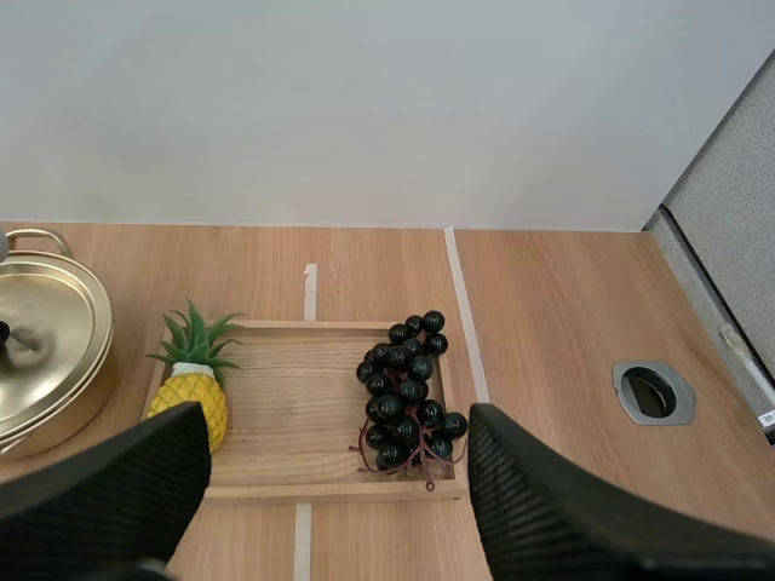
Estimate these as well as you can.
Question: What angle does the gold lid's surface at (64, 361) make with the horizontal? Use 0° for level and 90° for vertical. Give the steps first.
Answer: Normal (right, down, forward): x=0.12, y=-0.62, z=-0.78
Up: x=0.09, y=-0.60, z=-0.79
Result: 2 degrees.

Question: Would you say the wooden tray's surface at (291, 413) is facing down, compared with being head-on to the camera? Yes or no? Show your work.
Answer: Normal (right, down, forward): x=0.09, y=-0.59, z=-0.80
Result: No.

